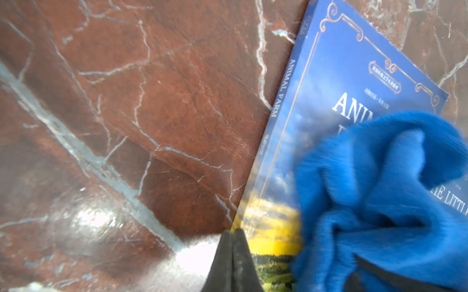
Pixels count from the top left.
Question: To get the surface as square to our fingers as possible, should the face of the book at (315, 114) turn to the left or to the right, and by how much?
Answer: Turn it 20 degrees left.

